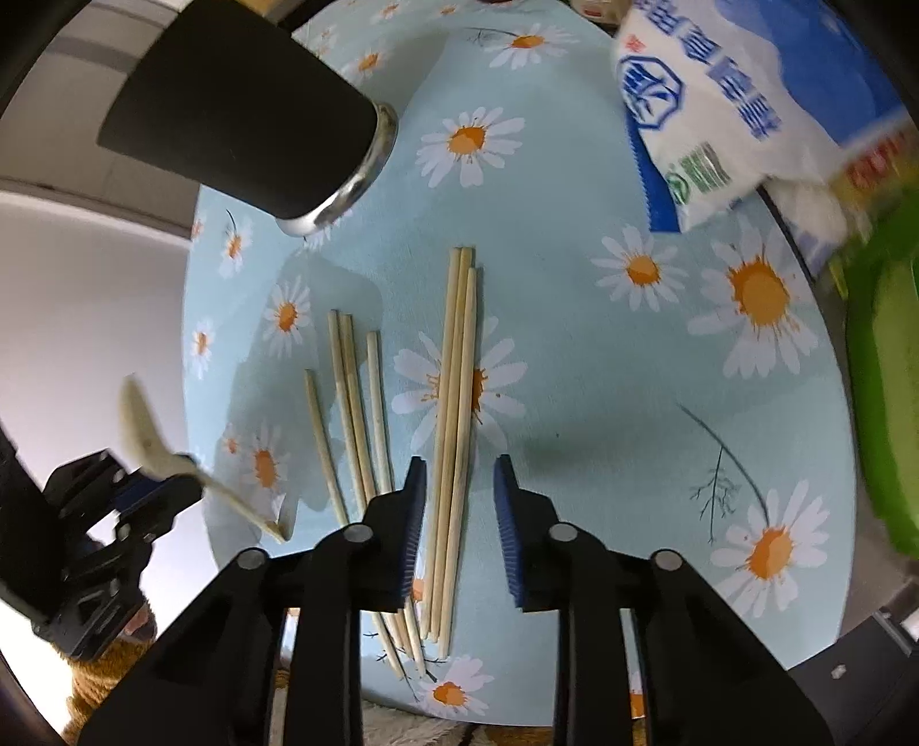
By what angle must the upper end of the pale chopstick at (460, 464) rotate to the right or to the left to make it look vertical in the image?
Turn it 4 deg left.
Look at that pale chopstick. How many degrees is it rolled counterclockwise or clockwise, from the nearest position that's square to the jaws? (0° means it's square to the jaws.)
4 deg CW.
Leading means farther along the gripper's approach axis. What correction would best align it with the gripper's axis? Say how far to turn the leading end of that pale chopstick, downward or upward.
Turn it 73 deg down.
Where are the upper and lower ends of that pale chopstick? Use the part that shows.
(474, 268) and (443, 658)
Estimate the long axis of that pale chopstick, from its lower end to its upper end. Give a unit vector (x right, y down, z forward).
x=0.07, y=-1.00, z=0.05
